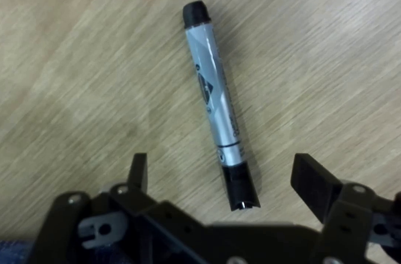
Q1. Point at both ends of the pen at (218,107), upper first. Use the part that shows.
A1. (191,2) and (245,209)

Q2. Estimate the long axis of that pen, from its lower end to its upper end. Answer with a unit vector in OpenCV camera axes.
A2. (-0.27, -0.93, -0.26)

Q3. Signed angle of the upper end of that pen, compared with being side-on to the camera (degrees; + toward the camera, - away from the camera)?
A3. 13

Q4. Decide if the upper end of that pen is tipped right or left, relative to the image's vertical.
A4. Left

